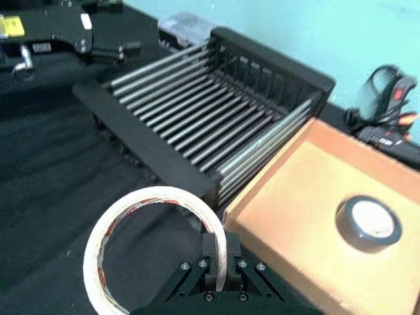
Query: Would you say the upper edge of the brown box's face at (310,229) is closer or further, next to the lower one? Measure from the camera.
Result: further
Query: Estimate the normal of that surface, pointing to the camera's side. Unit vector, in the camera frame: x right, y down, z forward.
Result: x=0.05, y=-0.65, z=-0.76
